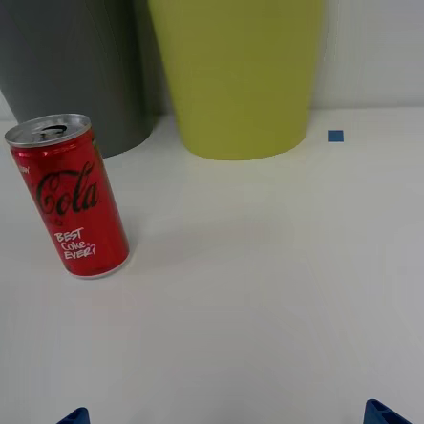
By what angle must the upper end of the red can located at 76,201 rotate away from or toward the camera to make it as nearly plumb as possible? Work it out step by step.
Ends: upper 46,116; lower 102,275
Axis, lower to upper (right, down, forward): x=-0.07, y=-0.86, z=-0.50
Up: x=-0.09, y=-0.87, z=-0.49
Result: Turn it 2 degrees away from the camera
